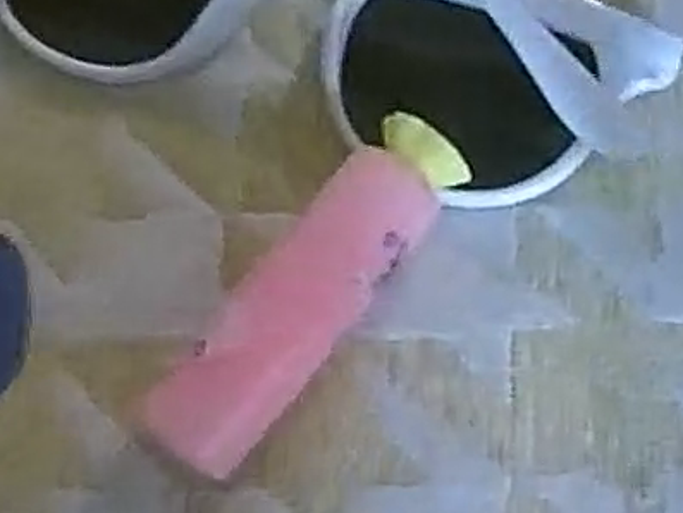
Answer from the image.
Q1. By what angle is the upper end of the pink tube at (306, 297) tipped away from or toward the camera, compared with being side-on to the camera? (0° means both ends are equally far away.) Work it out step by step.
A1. Ends: upper (431, 126); lower (179, 466)
Axis, lower to upper (right, down, forward): [0.58, -0.79, 0.20]
Result: 10° away

